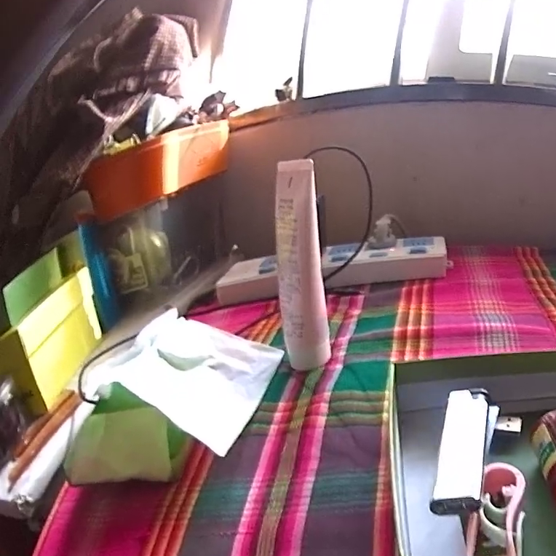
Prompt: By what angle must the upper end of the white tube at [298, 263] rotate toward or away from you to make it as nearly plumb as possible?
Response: Turn it toward me by 3°.

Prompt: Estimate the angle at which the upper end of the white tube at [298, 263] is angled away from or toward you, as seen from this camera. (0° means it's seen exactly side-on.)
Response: Toward by 14°.

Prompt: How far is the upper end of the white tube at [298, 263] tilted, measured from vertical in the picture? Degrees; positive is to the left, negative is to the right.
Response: 5

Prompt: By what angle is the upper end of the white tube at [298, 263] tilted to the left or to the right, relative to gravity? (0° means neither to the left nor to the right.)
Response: Right by 1°.

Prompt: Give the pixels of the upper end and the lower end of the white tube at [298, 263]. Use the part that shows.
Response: [294, 158] and [312, 368]

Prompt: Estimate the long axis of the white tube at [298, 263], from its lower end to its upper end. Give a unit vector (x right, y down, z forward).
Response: (-0.18, -0.95, -0.24)

